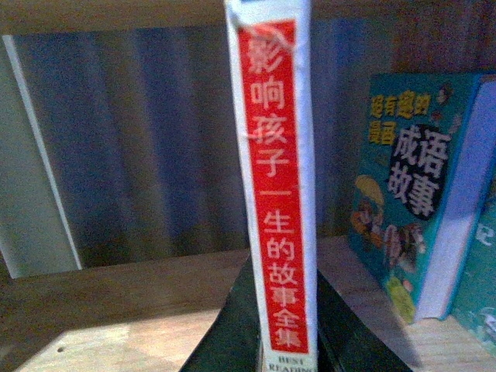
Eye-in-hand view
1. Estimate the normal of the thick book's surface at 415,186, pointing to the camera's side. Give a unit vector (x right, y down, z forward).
x=-0.99, y=0.02, z=-0.11
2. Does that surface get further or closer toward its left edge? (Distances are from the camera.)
Further.
